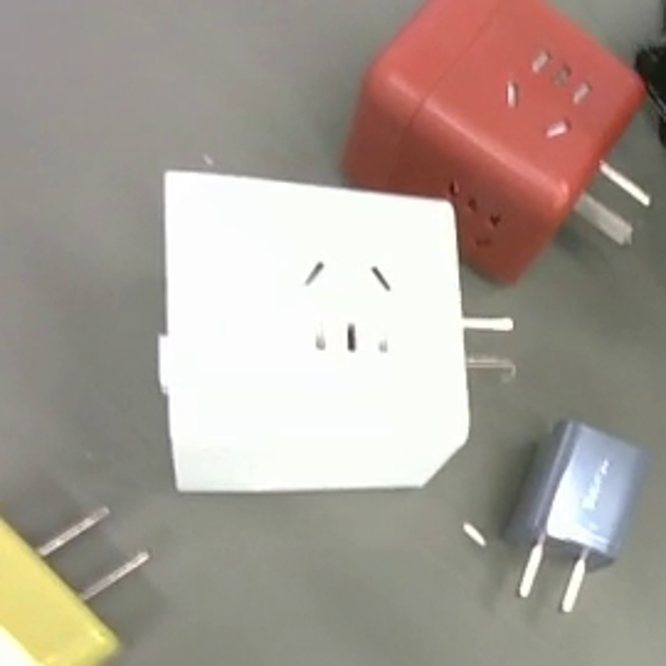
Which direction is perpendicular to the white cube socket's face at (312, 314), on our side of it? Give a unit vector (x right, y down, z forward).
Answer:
(0.09, -0.33, -0.94)
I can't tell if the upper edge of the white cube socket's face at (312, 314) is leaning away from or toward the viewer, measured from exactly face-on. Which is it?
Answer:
Away from the viewer.
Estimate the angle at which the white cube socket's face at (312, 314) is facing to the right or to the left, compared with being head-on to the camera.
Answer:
5° to the right.
